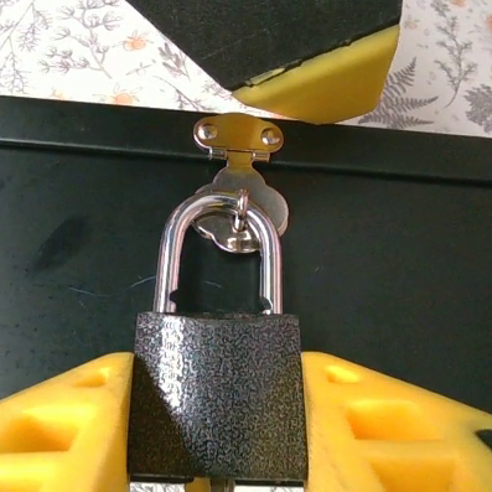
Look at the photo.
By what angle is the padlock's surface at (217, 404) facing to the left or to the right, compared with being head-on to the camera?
0 degrees

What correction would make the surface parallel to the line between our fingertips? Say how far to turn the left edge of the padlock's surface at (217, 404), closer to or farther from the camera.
0 degrees

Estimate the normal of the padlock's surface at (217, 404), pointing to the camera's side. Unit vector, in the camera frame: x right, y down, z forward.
x=0.06, y=-0.35, z=-0.94

